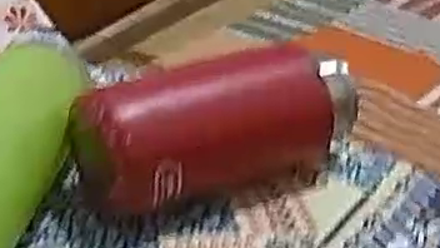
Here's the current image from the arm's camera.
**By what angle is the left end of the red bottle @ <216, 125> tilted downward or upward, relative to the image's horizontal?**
16 deg down

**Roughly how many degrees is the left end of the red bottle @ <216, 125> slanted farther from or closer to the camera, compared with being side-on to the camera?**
26 deg closer

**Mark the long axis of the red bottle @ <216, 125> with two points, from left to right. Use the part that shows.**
<77, 168> and <356, 90>

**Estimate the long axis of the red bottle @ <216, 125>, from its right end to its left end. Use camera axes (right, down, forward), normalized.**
[-0.87, 0.25, -0.43]

